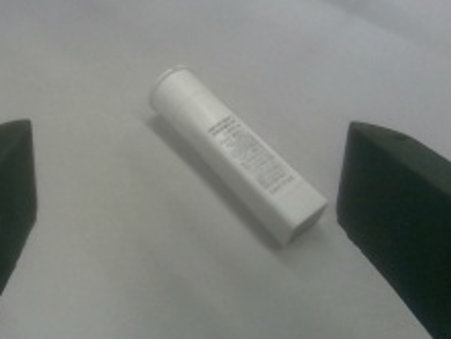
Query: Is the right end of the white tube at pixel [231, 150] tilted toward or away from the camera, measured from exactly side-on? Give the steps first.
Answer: Ends: right [308, 227]; left [159, 79]
Axis, left to right (right, down, forward): (0.66, 0.68, -0.32)
Result: toward the camera
